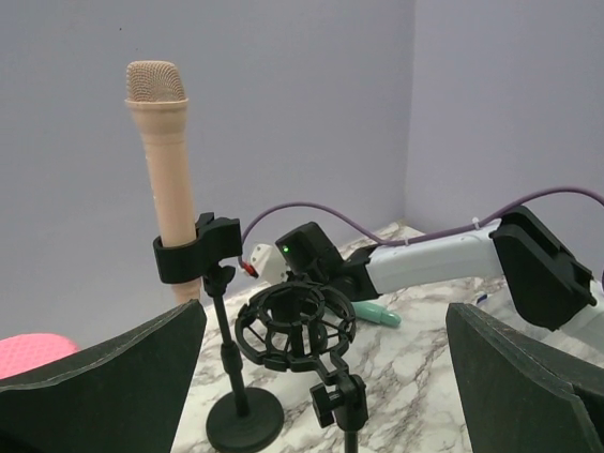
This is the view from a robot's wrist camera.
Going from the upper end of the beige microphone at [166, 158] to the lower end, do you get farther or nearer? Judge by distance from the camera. Farther.
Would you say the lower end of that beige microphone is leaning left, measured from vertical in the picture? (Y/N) N
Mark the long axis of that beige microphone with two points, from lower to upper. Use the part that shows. [180, 245] and [150, 61]
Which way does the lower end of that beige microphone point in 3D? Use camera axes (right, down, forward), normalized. [-0.01, 0.89, 0.45]
